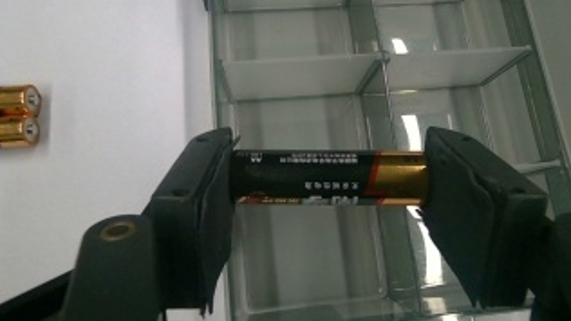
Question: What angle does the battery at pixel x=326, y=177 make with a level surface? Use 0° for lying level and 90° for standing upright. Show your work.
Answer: Ends: right x=427, y=178; left x=229, y=176
Axis, left to right (right, down, forward): [1.00, 0.01, -0.02]
Up: [0.03, -0.17, -0.98]
Result: 3 degrees

